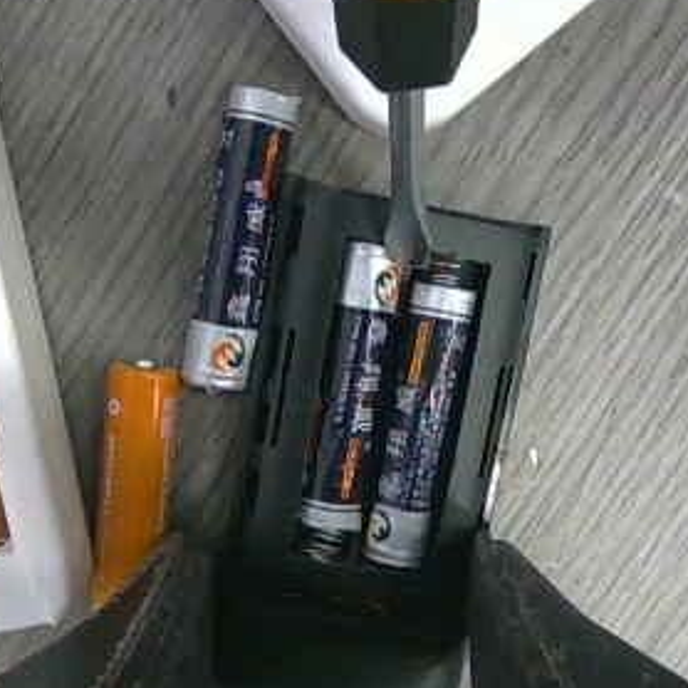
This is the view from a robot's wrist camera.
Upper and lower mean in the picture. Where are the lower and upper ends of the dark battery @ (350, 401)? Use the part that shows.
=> (321, 558) and (379, 243)
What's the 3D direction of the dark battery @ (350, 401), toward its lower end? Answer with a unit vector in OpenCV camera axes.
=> [-0.18, 0.98, 0.06]
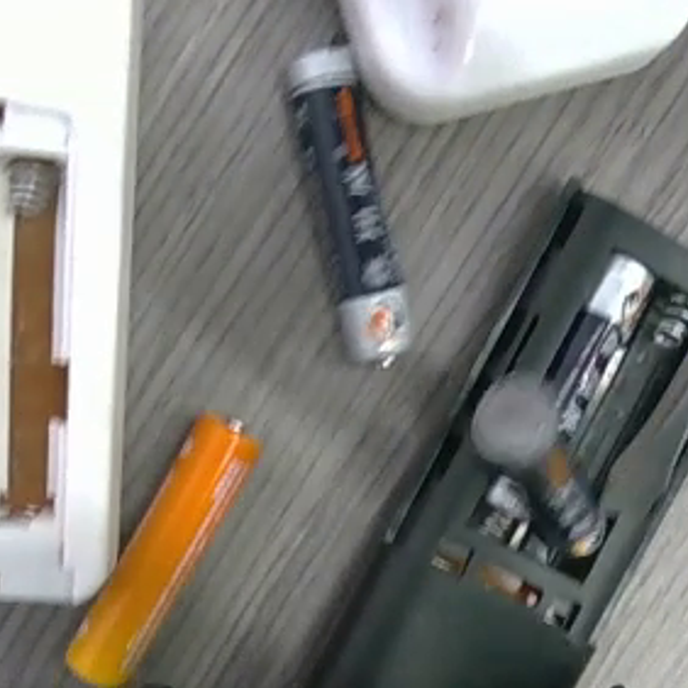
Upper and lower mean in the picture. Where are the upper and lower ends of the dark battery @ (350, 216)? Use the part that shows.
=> (309, 52) and (388, 364)
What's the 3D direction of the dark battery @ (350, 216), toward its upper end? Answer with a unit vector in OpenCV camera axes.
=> [-0.25, -0.97, 0.00]
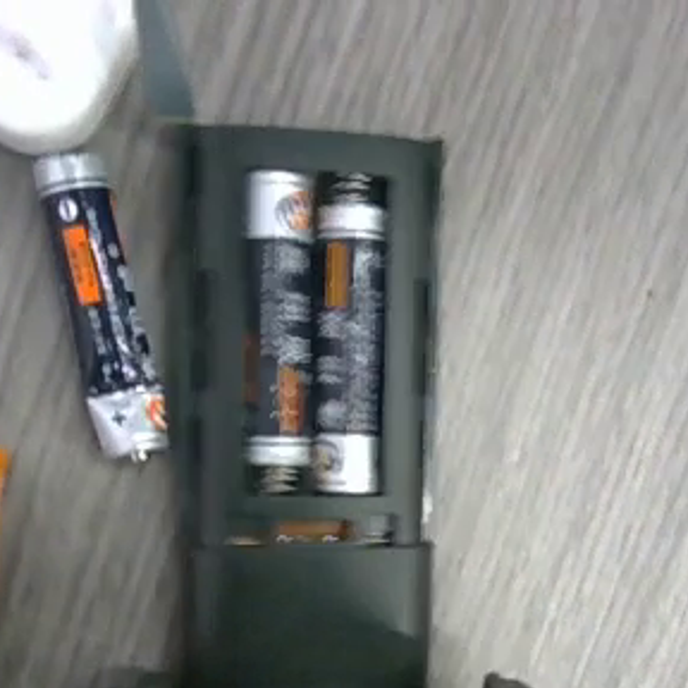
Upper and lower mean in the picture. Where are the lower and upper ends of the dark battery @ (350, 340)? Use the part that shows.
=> (346, 493) and (355, 175)
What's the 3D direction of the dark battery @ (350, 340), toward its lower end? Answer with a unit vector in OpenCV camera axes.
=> [-0.03, 1.00, -0.09]
